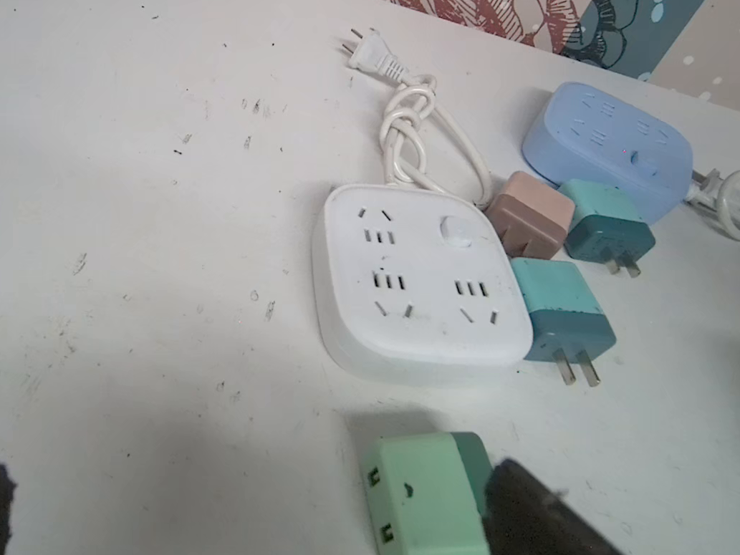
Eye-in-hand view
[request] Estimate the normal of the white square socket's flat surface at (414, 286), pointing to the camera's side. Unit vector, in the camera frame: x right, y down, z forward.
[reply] [0.33, -0.54, -0.77]
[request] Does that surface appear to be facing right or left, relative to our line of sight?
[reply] Right.
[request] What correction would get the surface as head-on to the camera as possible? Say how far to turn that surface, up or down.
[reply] Turn it 36° down.
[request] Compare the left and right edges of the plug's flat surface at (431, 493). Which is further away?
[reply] Right.
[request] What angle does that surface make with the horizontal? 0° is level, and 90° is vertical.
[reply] 4°.
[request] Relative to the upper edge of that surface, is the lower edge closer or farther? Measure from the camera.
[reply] Closer.
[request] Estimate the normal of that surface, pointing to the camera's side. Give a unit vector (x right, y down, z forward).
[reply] [0.27, -0.55, -0.79]
